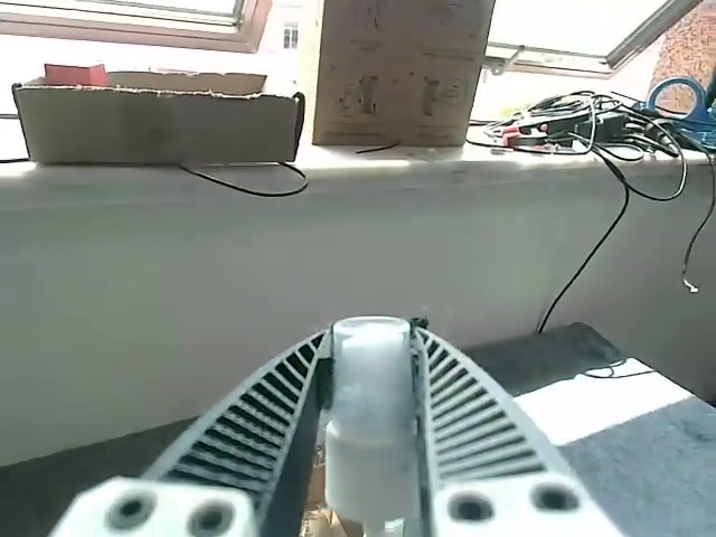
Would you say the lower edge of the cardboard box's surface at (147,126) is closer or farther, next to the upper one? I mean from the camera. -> Farther.
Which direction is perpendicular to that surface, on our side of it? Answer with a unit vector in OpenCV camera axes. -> [0.23, 0.63, -0.75]
